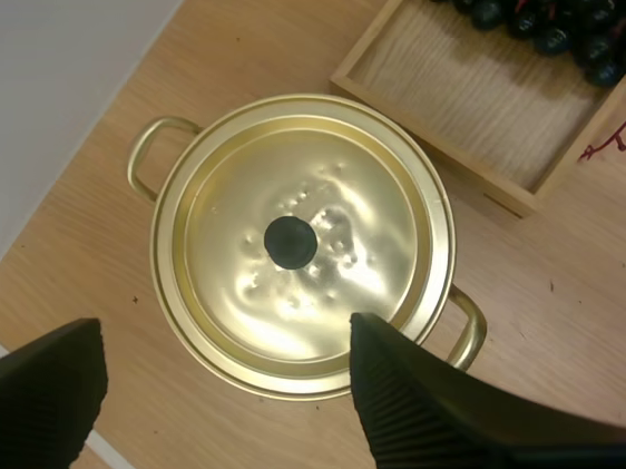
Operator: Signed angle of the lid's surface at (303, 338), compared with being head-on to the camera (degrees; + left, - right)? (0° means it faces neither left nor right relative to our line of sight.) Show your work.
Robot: Normal (right, down, forward): (-0.10, -0.07, -0.99)
Result: 7
